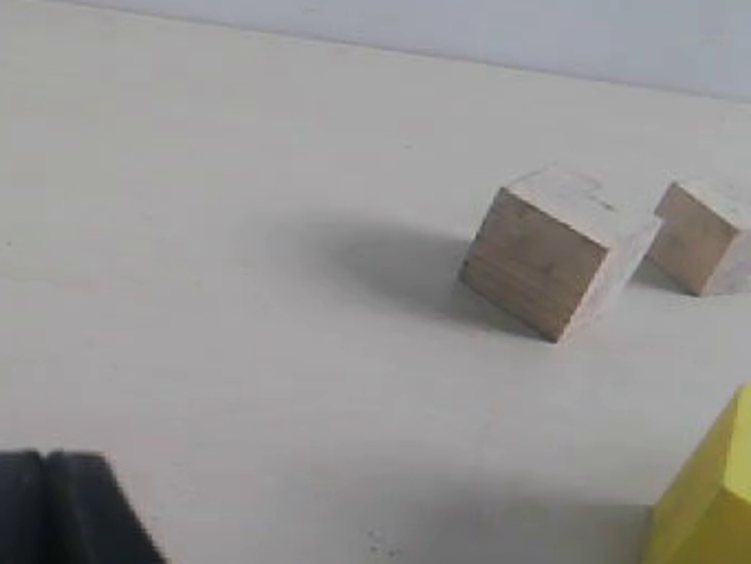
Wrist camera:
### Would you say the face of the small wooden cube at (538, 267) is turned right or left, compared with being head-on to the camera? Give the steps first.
Normal (right, down, forward): x=-0.57, y=0.30, z=-0.76
Result: left

